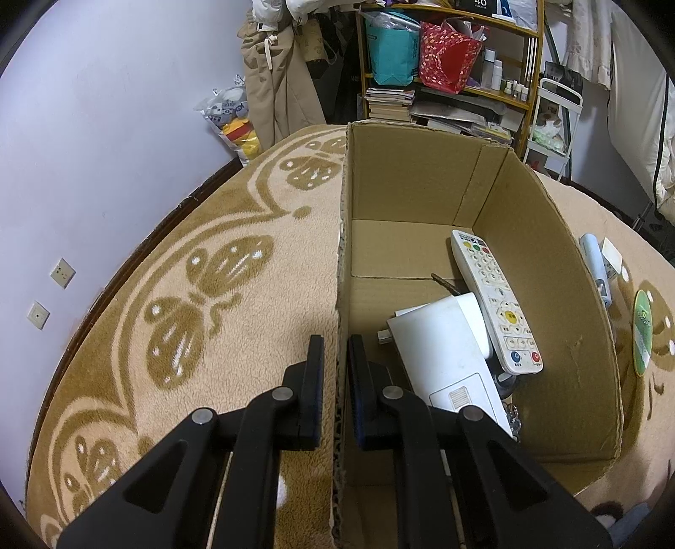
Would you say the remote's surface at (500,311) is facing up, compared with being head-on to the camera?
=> yes
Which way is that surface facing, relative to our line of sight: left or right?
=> right
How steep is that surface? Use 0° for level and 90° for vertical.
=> 15 degrees
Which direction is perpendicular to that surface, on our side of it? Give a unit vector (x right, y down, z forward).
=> (0.14, -0.69, -0.71)
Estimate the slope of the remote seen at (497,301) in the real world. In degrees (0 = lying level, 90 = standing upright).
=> 8 degrees
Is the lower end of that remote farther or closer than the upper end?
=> closer
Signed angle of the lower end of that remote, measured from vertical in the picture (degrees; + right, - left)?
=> 25
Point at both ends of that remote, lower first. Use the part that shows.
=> (526,378) and (458,228)
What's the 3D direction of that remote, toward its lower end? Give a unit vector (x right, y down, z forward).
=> (0.01, 0.71, -0.70)
